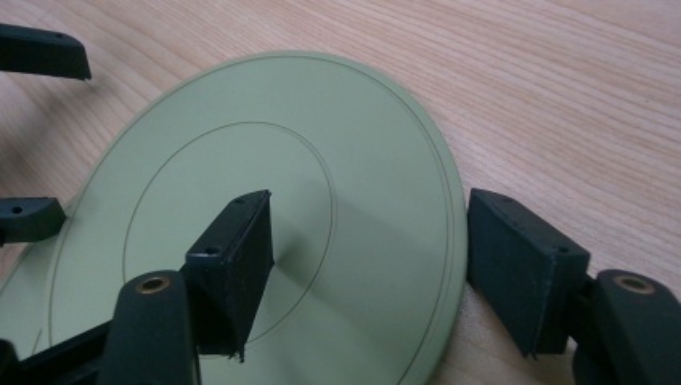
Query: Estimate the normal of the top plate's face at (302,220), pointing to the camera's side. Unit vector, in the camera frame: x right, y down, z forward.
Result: (-0.27, -0.37, -0.89)
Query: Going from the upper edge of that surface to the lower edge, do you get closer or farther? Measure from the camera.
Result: closer
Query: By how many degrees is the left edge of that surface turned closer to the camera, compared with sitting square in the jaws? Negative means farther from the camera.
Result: -16
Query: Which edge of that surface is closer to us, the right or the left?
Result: the right edge
